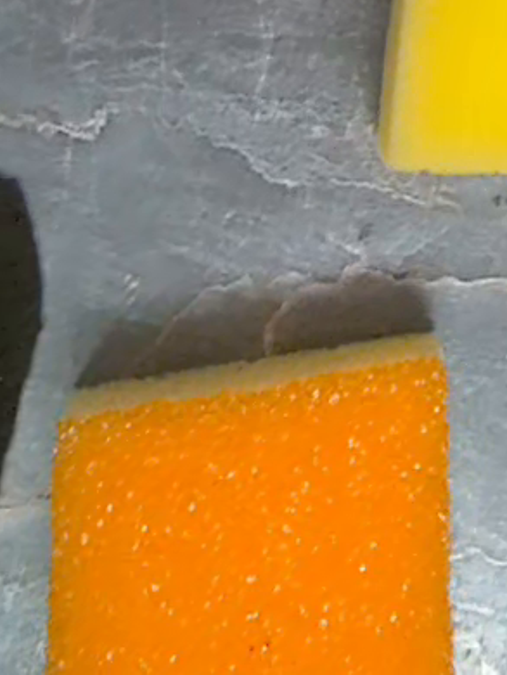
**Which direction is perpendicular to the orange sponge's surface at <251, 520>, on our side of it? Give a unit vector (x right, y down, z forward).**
(0.01, 0.26, -0.96)

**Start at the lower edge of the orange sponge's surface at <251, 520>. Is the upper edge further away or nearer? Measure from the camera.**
Nearer

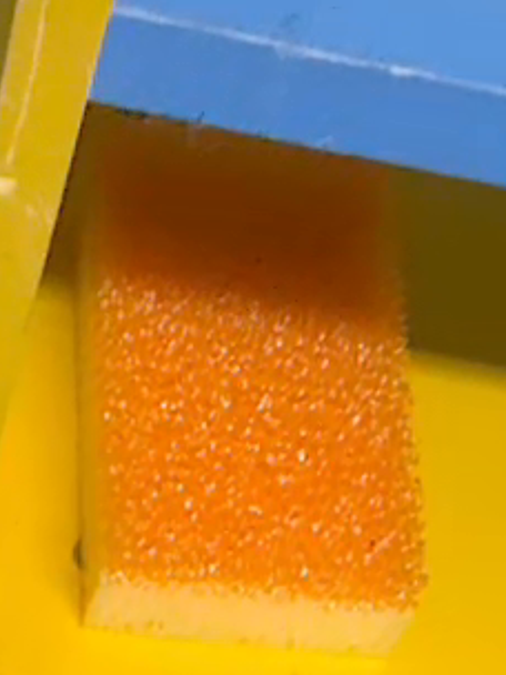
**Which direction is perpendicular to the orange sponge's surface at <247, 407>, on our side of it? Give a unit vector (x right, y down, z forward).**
(0.32, -0.68, -0.66)

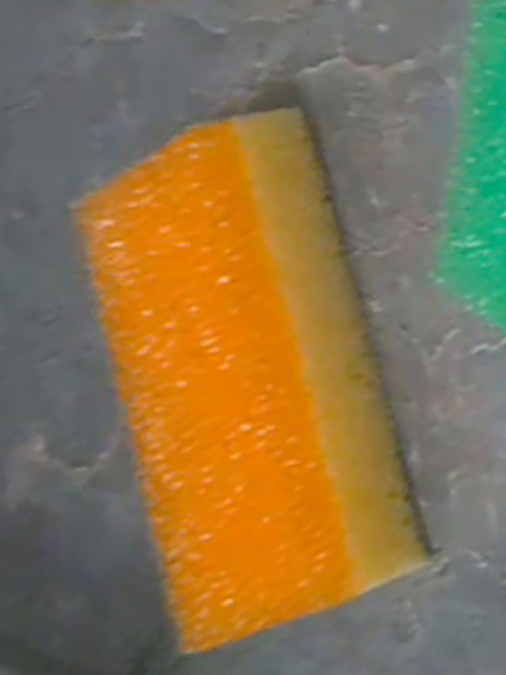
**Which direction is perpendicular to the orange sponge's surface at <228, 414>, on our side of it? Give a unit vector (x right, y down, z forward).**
(-0.88, 0.23, -0.42)

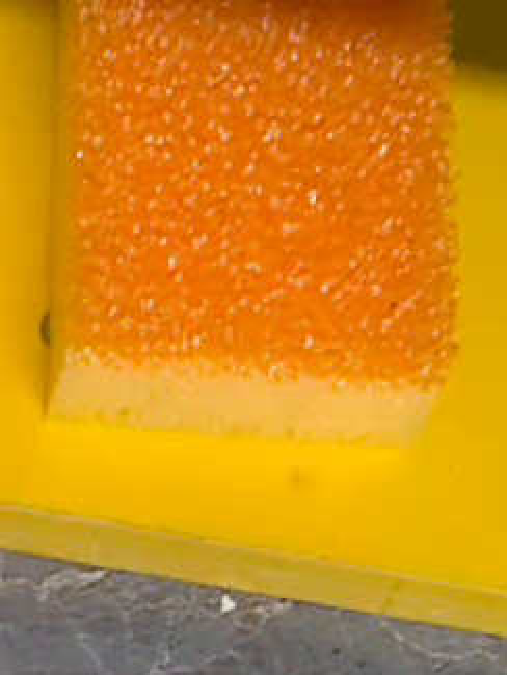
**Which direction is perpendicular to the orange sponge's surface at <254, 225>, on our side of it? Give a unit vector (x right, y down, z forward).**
(0.31, -0.59, -0.74)

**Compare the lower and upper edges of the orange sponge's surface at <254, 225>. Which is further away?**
The upper edge

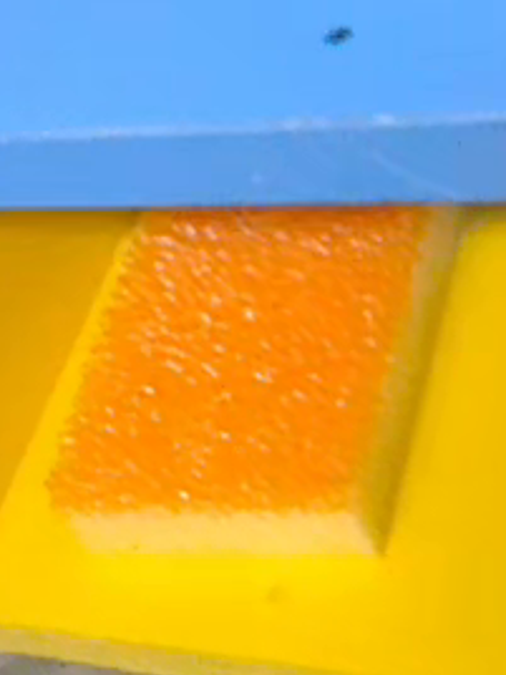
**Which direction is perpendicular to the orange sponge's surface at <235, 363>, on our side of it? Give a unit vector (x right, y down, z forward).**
(-0.39, -0.59, -0.71)

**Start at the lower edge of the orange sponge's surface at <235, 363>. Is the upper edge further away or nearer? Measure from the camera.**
Further away

